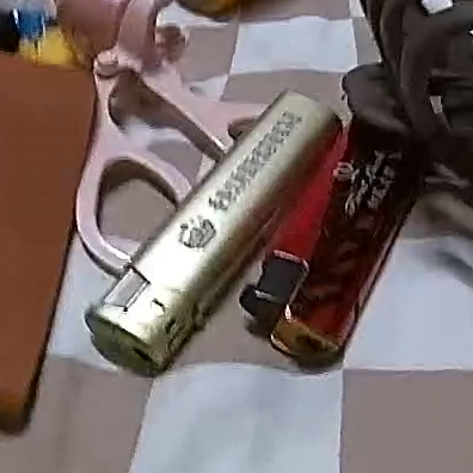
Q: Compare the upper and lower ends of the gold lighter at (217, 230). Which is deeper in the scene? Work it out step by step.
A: Ends: upper (318, 97); lower (118, 367)
Axis, lower to upper (right, down, forward): x=0.50, y=-0.70, z=0.51
Result: upper
